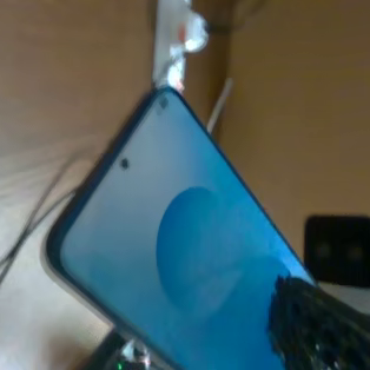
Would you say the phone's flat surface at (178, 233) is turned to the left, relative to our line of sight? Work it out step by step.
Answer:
Normal (right, down, forward): x=0.74, y=-0.04, z=-0.67
Result: No.
